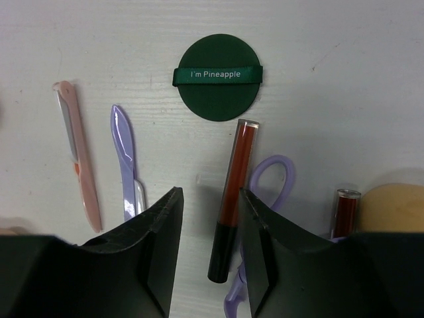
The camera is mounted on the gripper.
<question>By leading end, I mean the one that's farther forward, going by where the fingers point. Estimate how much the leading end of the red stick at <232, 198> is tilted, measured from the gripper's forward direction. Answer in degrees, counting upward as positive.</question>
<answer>47</answer>
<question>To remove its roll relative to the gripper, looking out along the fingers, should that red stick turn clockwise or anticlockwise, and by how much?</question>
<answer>Turn it 15° anticlockwise.</answer>
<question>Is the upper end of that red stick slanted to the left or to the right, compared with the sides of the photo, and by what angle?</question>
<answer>11° to the right.</answer>
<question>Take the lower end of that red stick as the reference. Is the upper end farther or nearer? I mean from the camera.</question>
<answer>Nearer.</answer>
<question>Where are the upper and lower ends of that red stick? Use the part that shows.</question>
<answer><247, 120> and <215, 282></answer>
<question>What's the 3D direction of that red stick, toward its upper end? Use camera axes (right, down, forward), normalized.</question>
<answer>[0.18, -0.98, -0.10]</answer>
